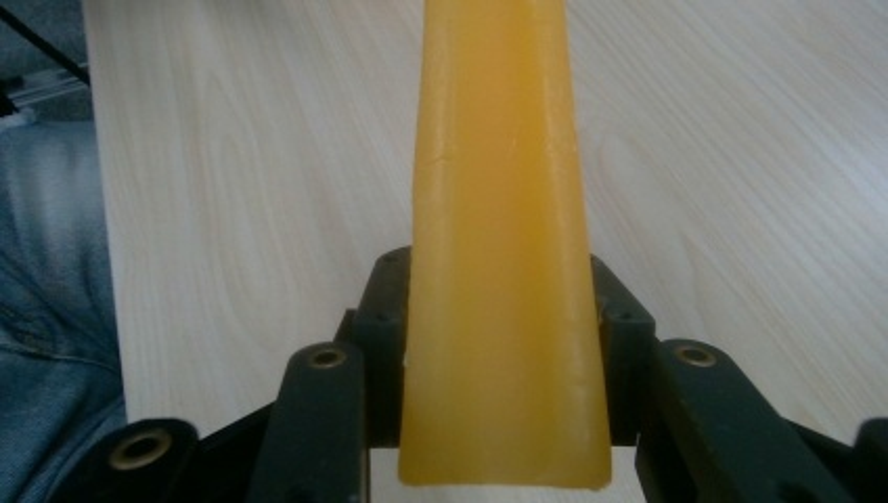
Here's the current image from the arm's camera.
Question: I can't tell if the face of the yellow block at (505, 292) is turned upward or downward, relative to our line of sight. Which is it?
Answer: upward

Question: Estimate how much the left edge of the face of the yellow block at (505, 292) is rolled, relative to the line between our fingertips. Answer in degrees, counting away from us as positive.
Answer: 4

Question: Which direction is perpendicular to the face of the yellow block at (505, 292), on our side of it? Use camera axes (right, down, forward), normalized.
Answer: [-0.07, -0.32, -0.95]

